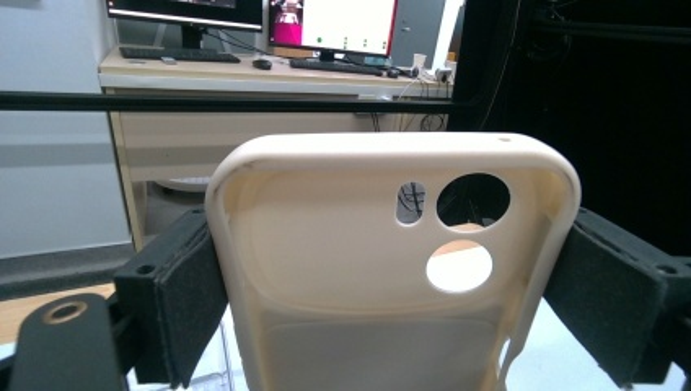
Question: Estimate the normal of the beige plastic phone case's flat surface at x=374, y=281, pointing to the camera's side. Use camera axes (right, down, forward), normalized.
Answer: (0.05, 0.39, -0.92)

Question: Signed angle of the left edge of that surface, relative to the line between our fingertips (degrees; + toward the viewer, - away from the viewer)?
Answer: 3

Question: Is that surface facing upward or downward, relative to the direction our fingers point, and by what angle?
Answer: 4° downward.

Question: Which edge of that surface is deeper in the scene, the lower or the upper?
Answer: The lower edge.

